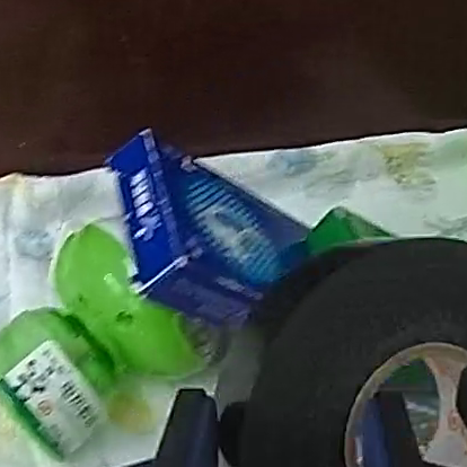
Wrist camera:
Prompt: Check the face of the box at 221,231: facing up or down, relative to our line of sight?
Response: up

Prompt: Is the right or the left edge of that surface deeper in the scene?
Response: right

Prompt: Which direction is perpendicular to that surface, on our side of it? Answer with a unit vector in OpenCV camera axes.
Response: (0.69, -0.60, -0.41)

